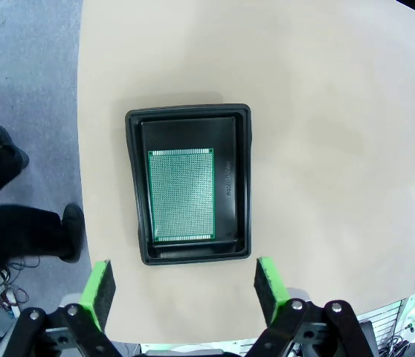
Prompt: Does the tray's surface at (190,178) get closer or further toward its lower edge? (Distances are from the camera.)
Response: further

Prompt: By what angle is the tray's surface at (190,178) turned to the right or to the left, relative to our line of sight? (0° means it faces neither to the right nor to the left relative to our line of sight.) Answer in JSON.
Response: {"direction": "right", "degrees": 3}

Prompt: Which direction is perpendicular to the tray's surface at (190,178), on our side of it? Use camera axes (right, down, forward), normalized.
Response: (0.12, 0.24, -0.96)

